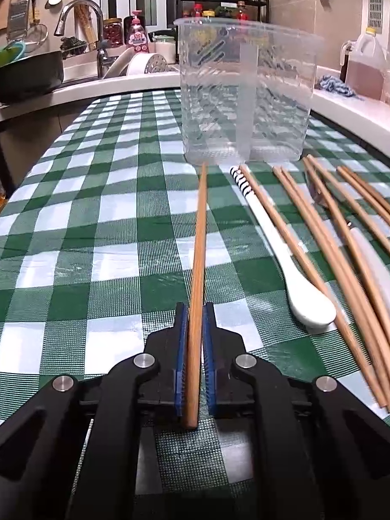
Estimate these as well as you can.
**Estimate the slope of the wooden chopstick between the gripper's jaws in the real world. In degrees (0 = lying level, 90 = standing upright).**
3 degrees

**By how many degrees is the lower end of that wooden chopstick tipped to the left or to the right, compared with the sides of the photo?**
Left by 3 degrees

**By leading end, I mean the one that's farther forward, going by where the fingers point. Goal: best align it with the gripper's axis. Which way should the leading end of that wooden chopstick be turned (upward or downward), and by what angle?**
Turn it down by 25 degrees

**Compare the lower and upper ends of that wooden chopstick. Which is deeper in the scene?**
Upper

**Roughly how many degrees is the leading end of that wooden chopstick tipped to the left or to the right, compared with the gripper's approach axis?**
Right by 3 degrees

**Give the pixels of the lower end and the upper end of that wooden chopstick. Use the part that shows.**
(189, 428) and (203, 163)

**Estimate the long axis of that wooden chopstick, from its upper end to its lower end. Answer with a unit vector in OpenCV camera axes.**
(-0.05, 0.69, -0.72)

